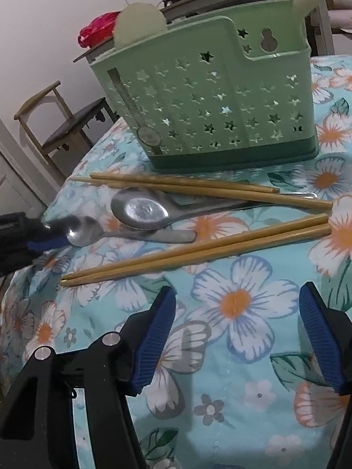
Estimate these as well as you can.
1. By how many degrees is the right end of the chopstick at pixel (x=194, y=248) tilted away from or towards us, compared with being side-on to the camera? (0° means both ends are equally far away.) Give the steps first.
Ends: right (x=328, y=216); left (x=61, y=277)
Axis, left to right (right, down, forward): [0.91, -0.22, -0.35]
Result: towards us by 24 degrees
